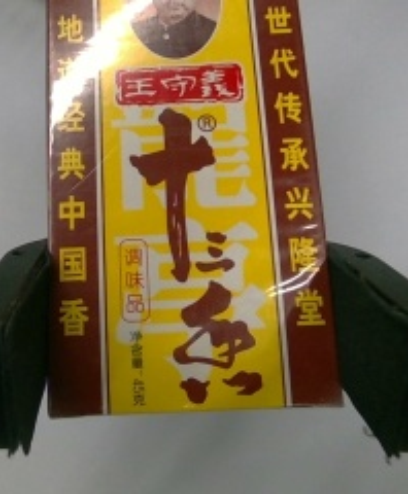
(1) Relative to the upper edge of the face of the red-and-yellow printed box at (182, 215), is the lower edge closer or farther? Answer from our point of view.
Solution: closer
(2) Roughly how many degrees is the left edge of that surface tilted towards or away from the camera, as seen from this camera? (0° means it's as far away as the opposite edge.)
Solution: towards by 4°
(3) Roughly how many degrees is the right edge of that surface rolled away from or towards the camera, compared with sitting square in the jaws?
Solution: towards by 1°
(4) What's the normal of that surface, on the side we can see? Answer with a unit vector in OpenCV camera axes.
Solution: [0.12, -0.19, -0.97]
